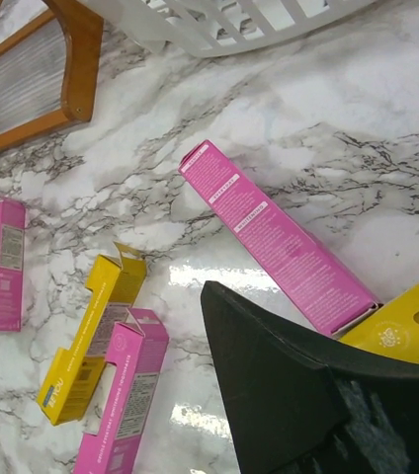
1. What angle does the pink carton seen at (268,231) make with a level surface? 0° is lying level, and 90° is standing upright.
0°
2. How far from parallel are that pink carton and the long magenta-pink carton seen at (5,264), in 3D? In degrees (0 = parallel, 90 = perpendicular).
32°
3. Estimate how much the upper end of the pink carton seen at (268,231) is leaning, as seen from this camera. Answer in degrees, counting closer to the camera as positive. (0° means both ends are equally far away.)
-25
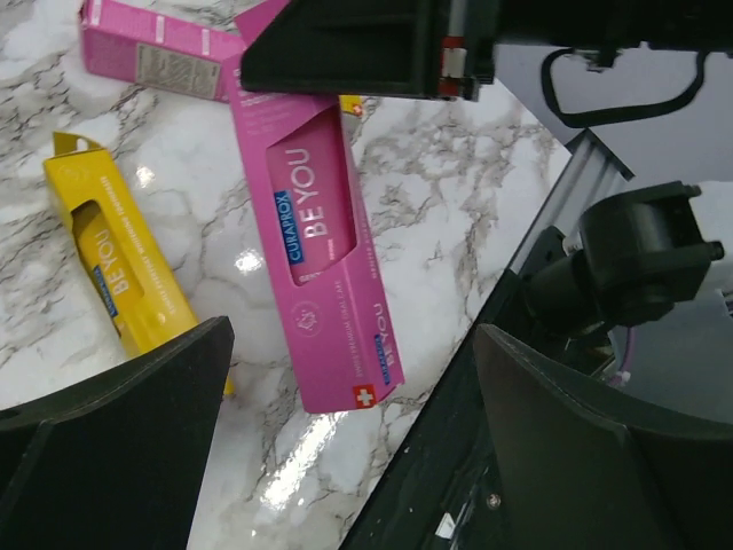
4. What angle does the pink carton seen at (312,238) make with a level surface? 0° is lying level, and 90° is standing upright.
15°
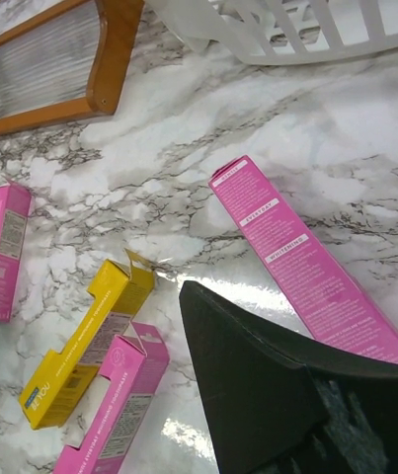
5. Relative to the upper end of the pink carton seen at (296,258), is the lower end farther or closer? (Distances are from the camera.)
closer
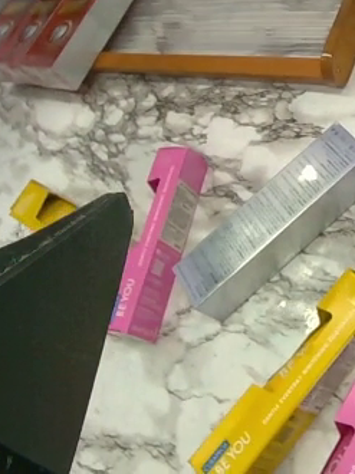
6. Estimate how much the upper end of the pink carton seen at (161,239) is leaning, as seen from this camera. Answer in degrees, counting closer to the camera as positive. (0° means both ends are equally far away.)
-15
